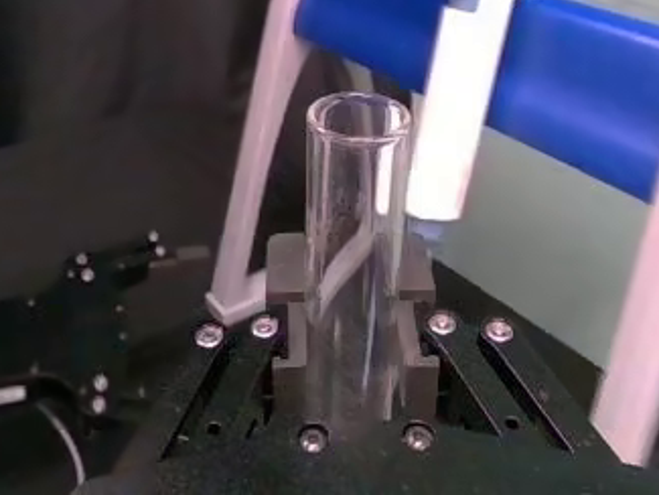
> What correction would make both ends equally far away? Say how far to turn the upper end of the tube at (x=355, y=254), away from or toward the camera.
Turn it 27° away from the camera
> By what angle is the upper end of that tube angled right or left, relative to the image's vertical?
3° right
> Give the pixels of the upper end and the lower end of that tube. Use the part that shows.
(x=363, y=93) and (x=346, y=434)
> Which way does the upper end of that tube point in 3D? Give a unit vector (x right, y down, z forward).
(0.05, -0.90, -0.43)
